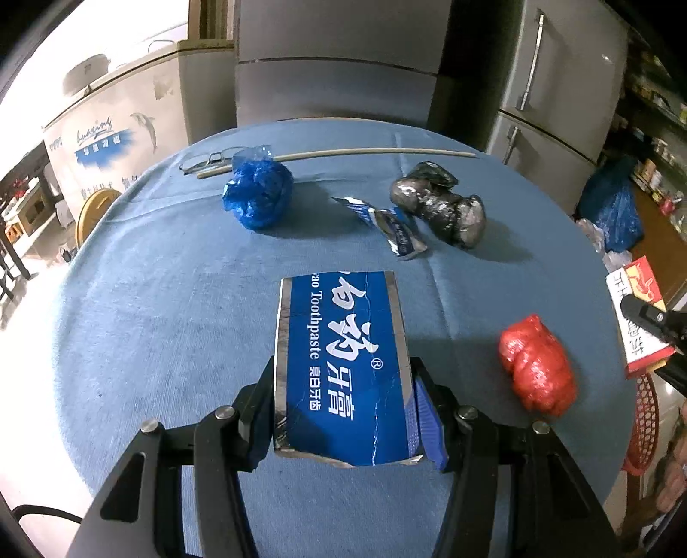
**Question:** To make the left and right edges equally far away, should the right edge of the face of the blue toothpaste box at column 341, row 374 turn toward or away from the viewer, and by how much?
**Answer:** Turn it 3 deg toward the viewer.

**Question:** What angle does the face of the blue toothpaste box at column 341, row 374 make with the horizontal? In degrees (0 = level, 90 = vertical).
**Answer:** 3 deg.

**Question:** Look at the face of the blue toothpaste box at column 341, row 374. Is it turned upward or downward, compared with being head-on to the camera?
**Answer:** Up.

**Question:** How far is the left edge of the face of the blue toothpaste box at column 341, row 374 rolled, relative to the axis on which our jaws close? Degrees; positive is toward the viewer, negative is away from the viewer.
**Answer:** 3

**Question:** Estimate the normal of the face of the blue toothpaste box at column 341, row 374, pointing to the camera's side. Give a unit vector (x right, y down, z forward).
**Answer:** [0.06, -0.62, -0.78]

